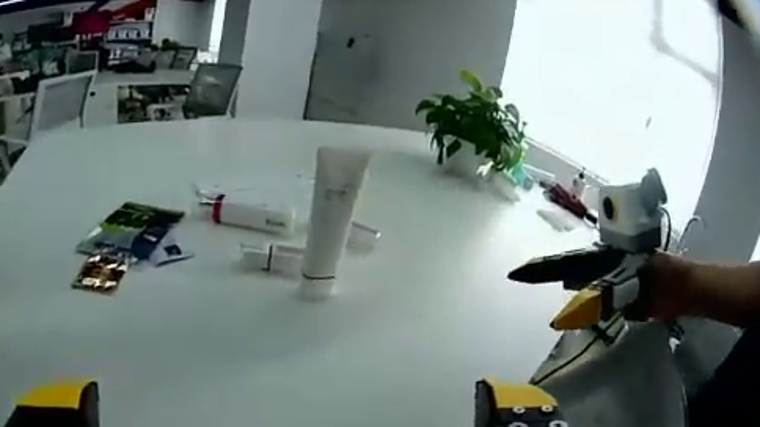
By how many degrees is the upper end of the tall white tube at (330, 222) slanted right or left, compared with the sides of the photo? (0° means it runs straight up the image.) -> Right by 12 degrees.
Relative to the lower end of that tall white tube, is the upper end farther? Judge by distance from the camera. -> No.
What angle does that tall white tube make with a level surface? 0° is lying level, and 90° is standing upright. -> 88 degrees.
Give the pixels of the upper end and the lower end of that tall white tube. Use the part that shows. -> (346, 145) and (312, 299)
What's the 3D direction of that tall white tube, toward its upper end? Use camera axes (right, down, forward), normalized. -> x=0.26, y=-0.89, z=-0.38
